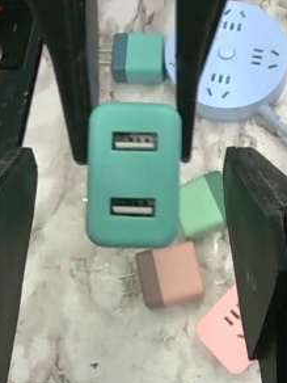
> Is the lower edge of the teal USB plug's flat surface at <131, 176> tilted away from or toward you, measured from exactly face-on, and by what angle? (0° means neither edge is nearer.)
0 degrees
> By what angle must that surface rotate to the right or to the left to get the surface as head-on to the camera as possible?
0 degrees
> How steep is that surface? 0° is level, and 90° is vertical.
20 degrees
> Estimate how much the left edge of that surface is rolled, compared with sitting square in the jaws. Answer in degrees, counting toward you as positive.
2
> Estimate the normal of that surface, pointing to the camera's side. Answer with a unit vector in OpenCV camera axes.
(0.02, 0.02, -1.00)
